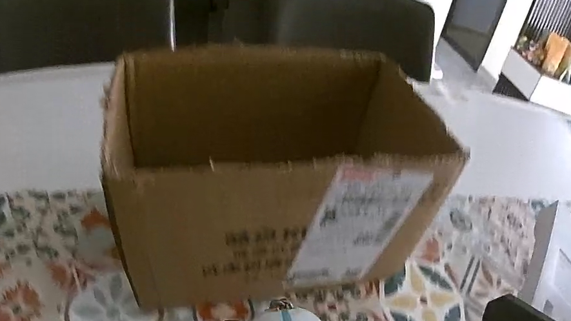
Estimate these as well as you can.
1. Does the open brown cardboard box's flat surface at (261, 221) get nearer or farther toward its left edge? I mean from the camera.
nearer
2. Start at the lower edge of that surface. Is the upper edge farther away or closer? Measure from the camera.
closer
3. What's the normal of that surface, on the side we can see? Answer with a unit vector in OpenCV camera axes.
x=0.24, y=0.67, z=-0.71
